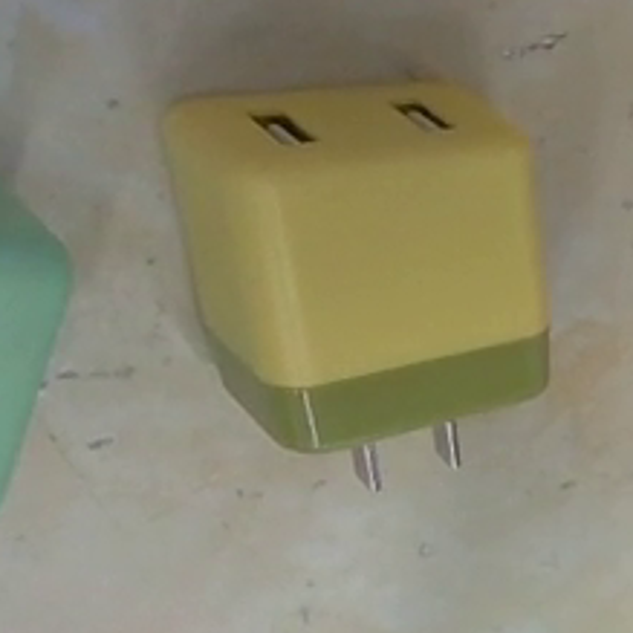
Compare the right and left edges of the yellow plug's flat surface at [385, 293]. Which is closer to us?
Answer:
left
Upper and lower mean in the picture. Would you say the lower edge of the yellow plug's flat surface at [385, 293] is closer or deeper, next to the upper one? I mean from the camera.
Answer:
deeper
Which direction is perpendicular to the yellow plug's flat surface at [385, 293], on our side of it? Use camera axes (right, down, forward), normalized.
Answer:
x=0.38, y=0.40, z=-0.83
